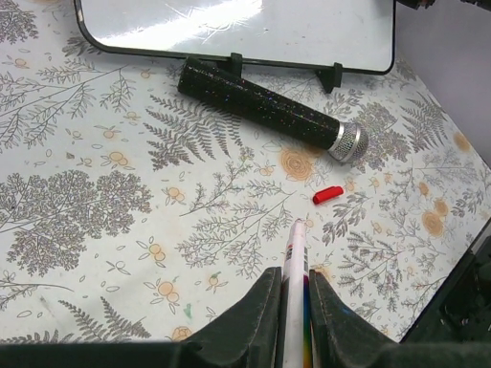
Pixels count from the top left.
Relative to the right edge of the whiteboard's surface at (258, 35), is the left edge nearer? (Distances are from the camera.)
yes

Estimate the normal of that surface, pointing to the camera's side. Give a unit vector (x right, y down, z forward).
(0.43, 0.05, -0.90)

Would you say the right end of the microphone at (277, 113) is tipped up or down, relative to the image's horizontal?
down

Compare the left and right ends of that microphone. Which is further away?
right

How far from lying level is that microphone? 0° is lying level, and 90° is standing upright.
3 degrees

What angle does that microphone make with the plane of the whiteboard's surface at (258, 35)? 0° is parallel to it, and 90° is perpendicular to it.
16 degrees

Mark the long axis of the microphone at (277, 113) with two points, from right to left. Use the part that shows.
(366, 150) and (181, 74)

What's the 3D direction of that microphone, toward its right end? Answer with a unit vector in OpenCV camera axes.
(0.94, 0.31, 0.17)

